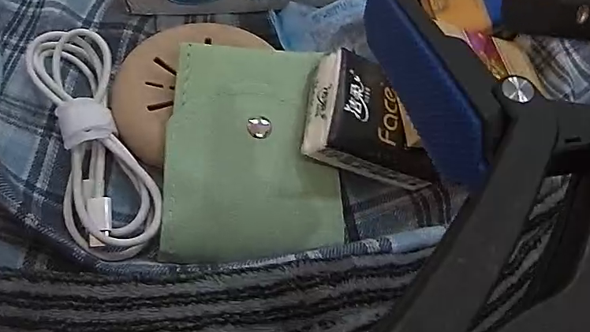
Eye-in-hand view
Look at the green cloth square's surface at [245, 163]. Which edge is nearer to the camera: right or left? The left edge.
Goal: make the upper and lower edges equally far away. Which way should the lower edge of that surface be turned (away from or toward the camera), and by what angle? Turn it away from the camera by 17 deg.
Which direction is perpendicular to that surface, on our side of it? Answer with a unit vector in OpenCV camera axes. [0.30, -0.28, -0.91]
